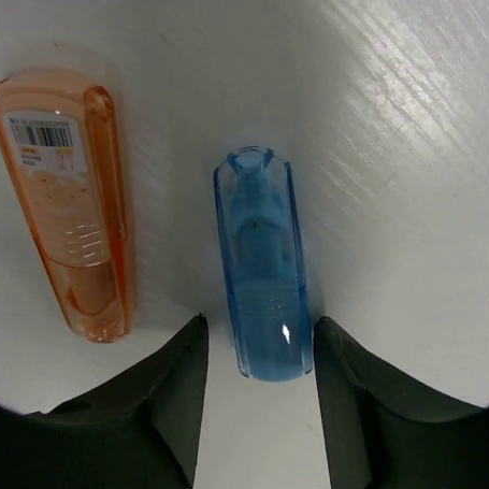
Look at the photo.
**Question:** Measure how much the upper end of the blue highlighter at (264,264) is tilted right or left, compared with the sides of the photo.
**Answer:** 8 deg left.

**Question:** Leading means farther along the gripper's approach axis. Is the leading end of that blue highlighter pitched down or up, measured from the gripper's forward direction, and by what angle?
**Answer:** 74 deg up.

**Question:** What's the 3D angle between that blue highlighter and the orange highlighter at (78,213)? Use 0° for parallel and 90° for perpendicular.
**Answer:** 13 deg.

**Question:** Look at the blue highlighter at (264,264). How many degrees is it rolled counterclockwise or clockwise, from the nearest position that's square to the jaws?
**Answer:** 7 deg counterclockwise.

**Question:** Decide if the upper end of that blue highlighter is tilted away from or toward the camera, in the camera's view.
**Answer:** Toward.

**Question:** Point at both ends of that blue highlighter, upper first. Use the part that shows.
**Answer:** (246,146) and (281,381)

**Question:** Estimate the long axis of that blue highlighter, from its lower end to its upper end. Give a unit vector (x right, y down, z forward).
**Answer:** [-0.15, -0.85, -0.50]

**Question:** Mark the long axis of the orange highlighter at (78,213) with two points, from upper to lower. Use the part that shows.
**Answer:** (43,67) and (110,343)

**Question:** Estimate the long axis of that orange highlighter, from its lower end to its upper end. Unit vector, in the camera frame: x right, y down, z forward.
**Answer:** [0.04, -0.80, -0.60]

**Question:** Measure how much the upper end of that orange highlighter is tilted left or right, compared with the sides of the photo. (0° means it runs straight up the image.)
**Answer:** 14 deg left.

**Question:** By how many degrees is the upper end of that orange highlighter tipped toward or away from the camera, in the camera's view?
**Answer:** 35 deg toward.

